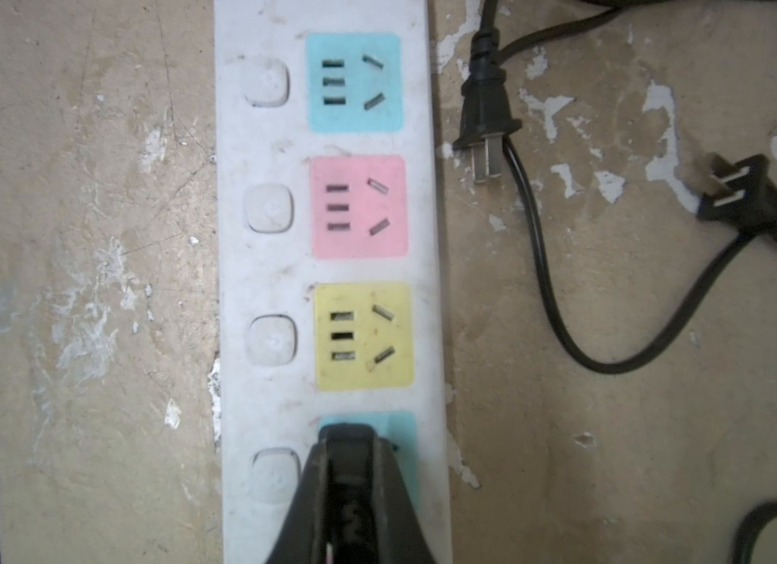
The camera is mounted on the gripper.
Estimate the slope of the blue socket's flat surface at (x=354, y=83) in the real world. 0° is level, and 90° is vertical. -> 4°
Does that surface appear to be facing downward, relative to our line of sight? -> No
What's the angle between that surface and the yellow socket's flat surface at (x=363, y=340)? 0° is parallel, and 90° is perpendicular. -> 3°
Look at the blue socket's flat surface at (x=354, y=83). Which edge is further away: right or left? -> Right
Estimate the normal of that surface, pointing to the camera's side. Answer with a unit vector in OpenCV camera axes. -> (0.23, -0.11, -0.97)
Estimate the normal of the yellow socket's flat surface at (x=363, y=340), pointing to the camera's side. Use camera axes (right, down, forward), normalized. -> (0.21, -0.08, -0.98)
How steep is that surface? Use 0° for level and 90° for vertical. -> 2°
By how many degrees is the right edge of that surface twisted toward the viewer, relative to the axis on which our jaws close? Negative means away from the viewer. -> -4
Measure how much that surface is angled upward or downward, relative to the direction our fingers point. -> 31° up
